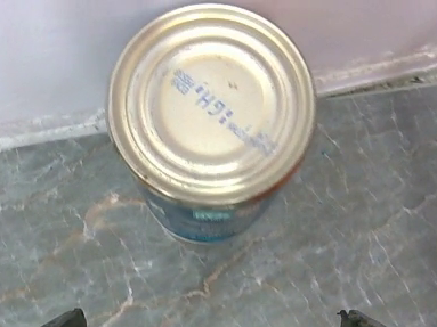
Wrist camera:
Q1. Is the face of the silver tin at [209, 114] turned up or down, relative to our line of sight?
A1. Up

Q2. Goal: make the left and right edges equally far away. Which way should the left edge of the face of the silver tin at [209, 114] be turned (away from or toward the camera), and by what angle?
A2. 0 deg

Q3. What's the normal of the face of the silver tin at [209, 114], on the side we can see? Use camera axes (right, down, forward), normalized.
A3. x=0.02, y=-0.30, z=-0.95

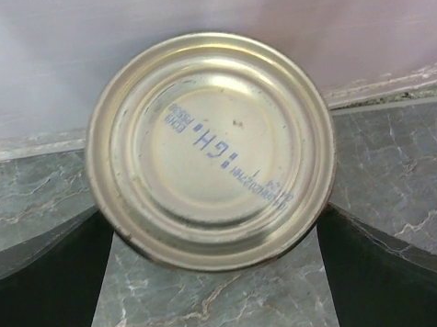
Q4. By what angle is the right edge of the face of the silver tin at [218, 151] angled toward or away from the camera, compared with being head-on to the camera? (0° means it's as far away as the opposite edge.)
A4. Away from the camera by 1 deg

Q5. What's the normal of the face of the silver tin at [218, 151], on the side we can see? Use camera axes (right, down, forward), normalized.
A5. x=0.02, y=-0.22, z=-0.98

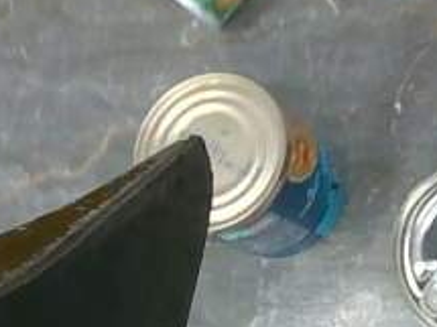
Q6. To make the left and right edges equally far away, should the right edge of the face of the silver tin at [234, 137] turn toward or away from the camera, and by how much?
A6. Turn it away from the camera by 24 deg

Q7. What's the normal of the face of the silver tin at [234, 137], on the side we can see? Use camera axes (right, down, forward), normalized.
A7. x=-0.41, y=-0.20, z=-0.89

